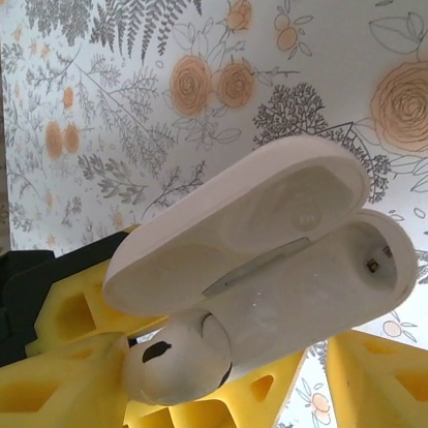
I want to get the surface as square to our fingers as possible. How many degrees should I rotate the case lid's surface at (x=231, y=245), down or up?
Turn it up by 18°
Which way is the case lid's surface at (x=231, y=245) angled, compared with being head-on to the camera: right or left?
Right
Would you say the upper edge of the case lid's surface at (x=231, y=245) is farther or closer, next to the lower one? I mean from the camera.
Closer
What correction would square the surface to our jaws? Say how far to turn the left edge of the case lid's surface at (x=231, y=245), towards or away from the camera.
Turn it away from the camera by 6°
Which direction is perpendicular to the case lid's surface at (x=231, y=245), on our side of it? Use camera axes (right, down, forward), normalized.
(0.11, 0.71, -0.69)
